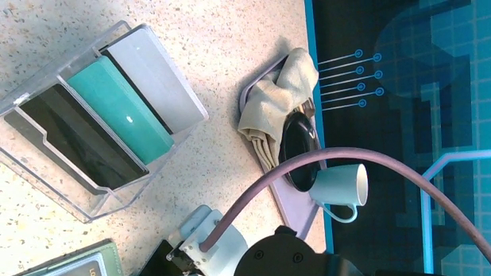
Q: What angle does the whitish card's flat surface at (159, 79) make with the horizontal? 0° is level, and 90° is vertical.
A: 68 degrees
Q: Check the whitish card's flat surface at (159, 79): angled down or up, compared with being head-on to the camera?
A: down
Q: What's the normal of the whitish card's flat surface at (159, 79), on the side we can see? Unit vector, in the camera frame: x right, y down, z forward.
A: x=-0.03, y=0.57, z=-0.82
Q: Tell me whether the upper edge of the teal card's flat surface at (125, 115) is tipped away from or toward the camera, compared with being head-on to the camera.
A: toward the camera
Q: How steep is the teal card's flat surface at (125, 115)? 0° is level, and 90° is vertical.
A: 44 degrees
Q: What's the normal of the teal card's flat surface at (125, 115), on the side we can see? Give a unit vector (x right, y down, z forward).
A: x=0.33, y=0.36, z=-0.87
